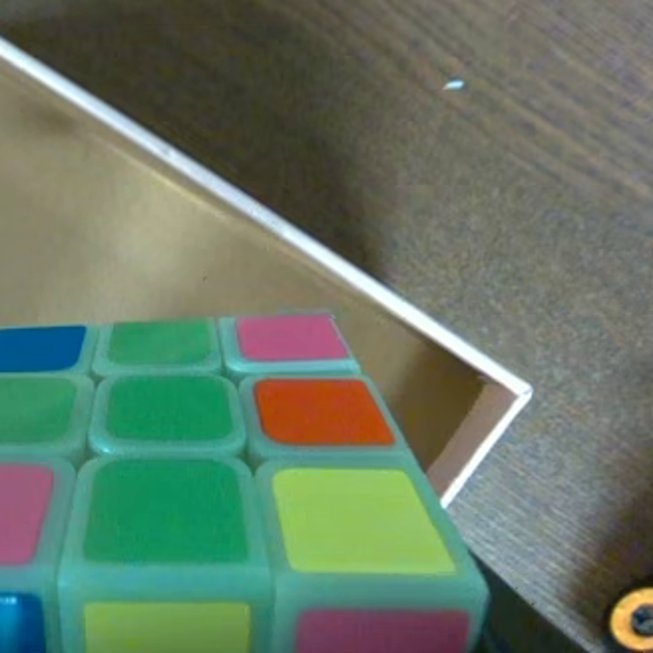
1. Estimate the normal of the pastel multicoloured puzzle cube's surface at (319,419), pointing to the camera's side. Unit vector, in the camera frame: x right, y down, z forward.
(0.08, -0.87, -0.48)
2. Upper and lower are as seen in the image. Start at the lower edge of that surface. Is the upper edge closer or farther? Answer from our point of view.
farther
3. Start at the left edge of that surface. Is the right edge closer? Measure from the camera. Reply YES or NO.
NO
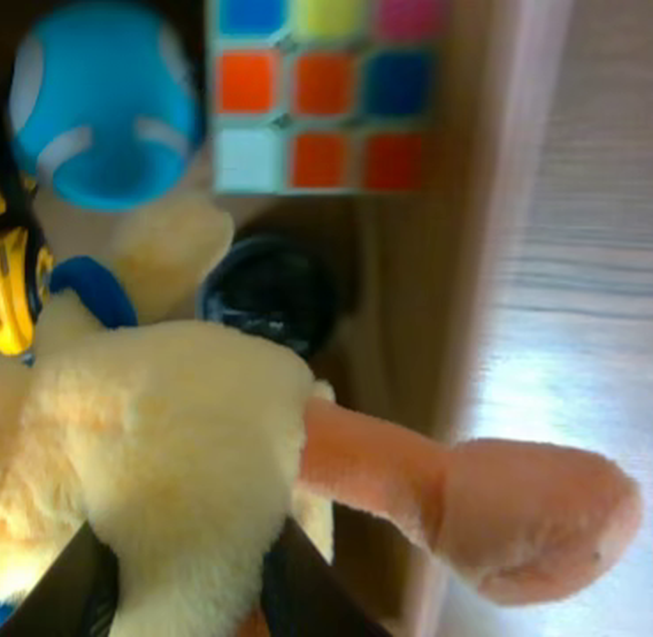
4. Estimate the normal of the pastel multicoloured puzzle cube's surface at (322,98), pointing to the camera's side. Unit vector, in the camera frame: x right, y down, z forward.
(0.23, 0.35, -0.91)
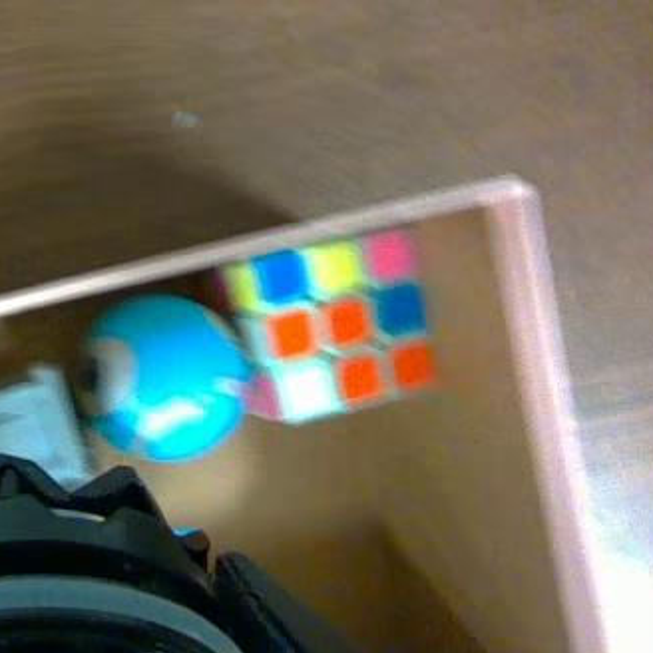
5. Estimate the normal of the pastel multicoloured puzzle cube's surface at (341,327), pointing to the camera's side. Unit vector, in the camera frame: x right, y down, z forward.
(0.49, 0.00, -0.87)
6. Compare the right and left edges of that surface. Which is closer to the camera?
left
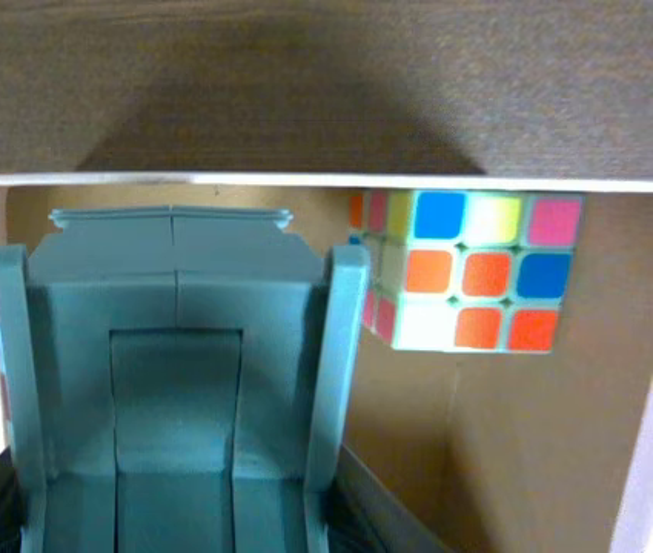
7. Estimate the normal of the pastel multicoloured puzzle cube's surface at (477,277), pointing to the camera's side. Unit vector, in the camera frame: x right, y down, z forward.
(0.23, 0.25, -0.94)
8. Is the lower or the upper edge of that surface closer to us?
upper
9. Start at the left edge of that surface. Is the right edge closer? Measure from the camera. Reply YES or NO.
NO
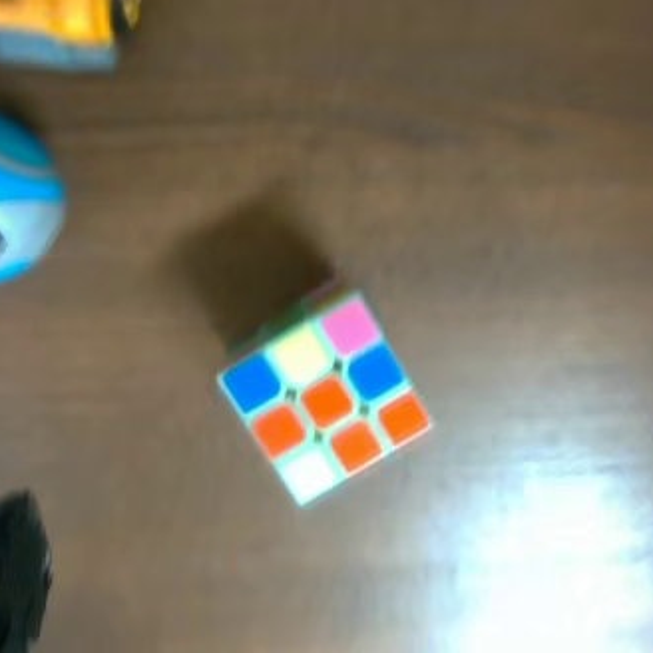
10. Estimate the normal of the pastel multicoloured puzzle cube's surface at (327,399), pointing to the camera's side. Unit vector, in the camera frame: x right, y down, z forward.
(0.08, 0.20, -0.98)
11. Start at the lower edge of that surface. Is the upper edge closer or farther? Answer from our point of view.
closer
